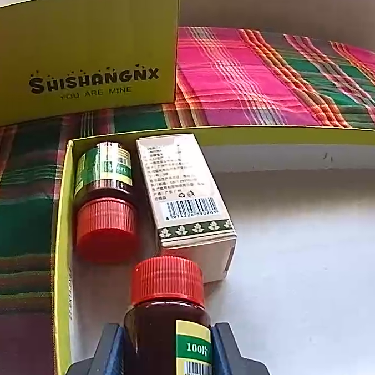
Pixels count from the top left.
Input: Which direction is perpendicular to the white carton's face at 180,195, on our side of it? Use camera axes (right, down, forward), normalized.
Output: x=0.08, y=-0.71, z=-0.70
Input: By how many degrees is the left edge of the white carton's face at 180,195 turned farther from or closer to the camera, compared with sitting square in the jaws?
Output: 1 degree closer
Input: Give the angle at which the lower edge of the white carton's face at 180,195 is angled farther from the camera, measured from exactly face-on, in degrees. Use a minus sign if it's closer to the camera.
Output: -44
